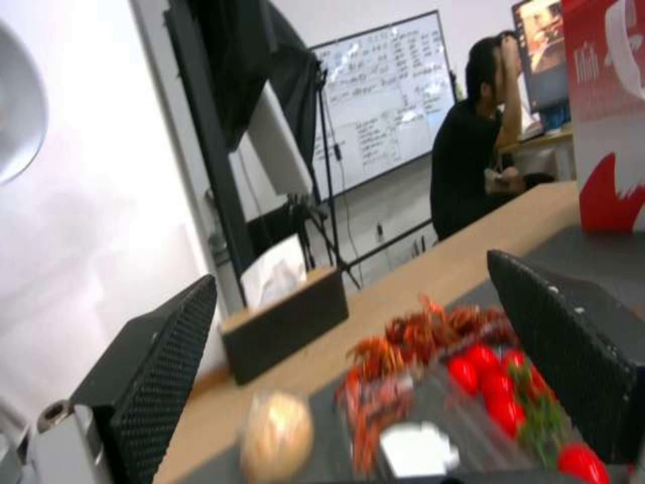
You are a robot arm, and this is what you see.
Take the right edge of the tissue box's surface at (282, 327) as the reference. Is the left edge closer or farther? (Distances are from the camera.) closer
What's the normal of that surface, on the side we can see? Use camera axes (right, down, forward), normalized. x=0.43, y=0.07, z=-0.90
